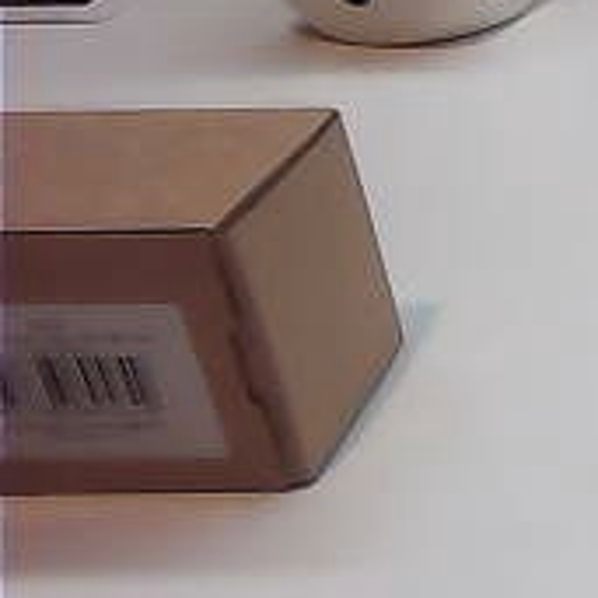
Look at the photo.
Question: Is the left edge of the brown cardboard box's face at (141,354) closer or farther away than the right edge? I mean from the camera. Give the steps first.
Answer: Normal (right, down, forward): [-0.39, 0.47, -0.79]
Result: farther away

